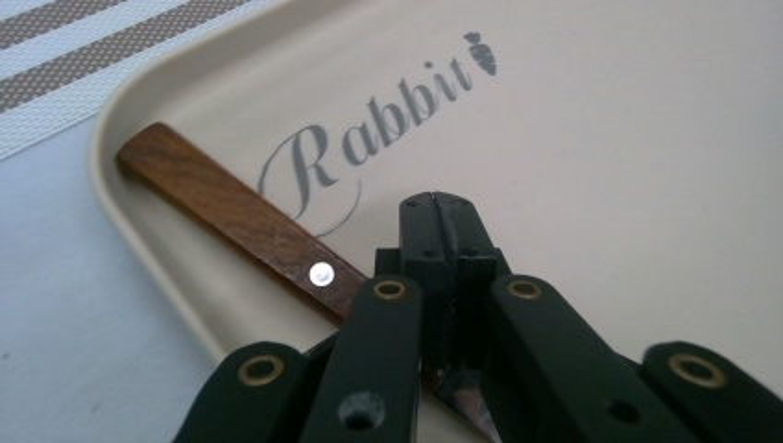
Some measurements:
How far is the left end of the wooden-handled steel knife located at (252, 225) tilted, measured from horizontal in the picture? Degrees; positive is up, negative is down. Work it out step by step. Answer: Ends: left (131, 137); right (355, 301)
Result: 36
